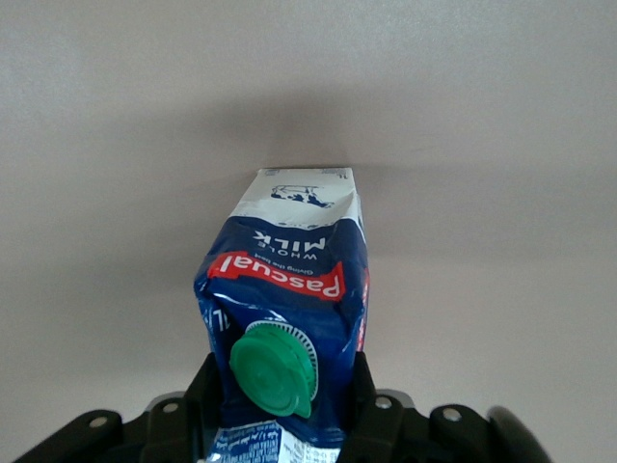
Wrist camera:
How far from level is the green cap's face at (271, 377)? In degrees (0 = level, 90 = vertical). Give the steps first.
Normal (right, down, forward): [-0.32, 0.30, -0.90]
Up: [-0.08, 0.41, -0.91]
Result: 15 deg
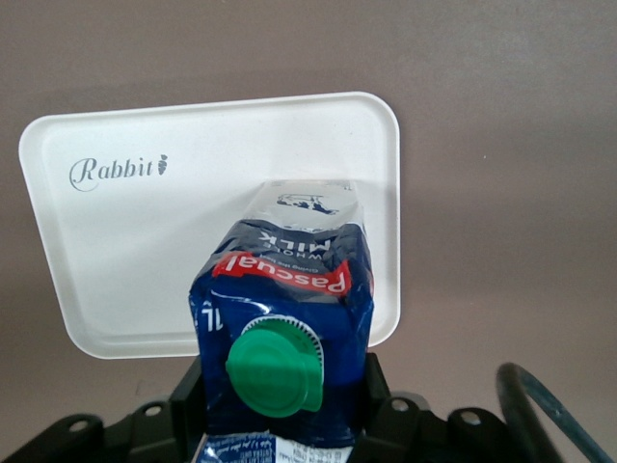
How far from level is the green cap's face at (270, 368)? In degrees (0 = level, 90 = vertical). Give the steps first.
Normal (right, down, forward): [-0.15, 0.23, -0.96]
Up: [-0.02, 0.26, -0.96]
Result: 8 deg
